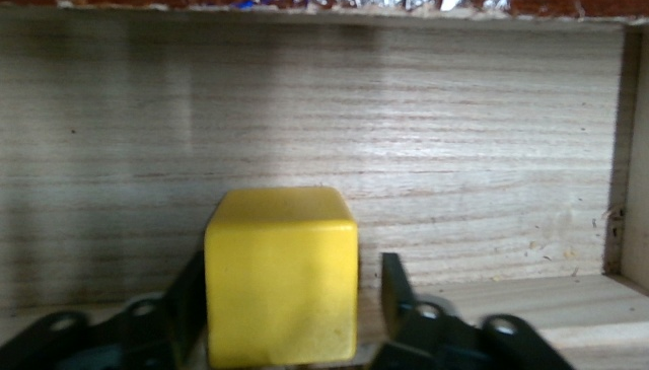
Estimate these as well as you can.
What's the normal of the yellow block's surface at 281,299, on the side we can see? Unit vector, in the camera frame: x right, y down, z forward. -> (0.11, 0.20, -0.97)
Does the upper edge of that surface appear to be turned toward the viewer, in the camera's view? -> yes
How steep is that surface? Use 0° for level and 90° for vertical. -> 2°
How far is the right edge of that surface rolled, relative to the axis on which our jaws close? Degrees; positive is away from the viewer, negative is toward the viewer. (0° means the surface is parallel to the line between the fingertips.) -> 6
